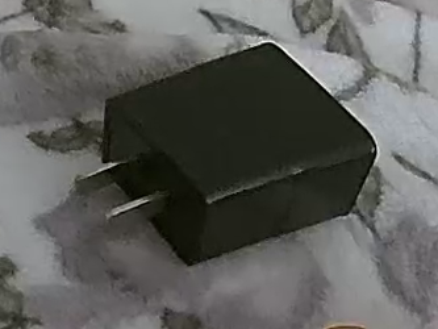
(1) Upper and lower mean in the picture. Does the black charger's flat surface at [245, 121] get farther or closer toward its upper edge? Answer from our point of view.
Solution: Farther.
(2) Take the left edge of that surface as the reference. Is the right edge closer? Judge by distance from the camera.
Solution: Nope.
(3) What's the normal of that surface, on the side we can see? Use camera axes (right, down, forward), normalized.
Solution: x=0.18, y=-0.65, z=-0.74
